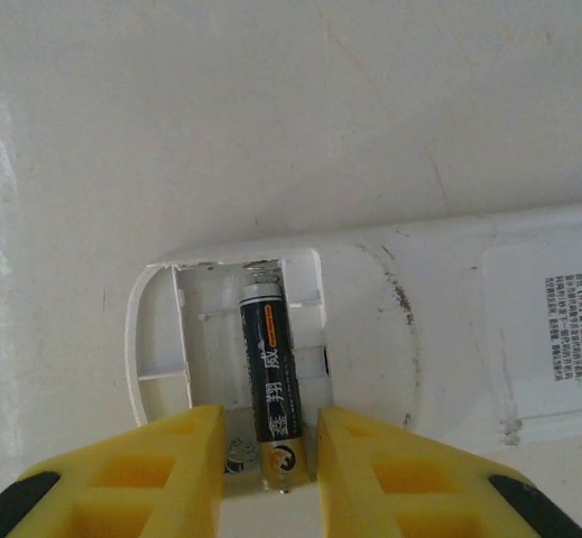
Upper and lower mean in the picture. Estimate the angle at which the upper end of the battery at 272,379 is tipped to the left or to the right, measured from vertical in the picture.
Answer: To the left by 7°.
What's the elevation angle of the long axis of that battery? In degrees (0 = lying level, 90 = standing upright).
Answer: 5°.
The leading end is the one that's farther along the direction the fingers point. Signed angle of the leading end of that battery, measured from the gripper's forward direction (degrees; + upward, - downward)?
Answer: 62
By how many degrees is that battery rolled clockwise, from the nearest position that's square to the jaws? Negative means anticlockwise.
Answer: -9
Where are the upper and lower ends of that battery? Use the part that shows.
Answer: 259,278 and 286,491
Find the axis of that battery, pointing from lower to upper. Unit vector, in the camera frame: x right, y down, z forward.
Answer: [-0.13, -0.99, 0.02]
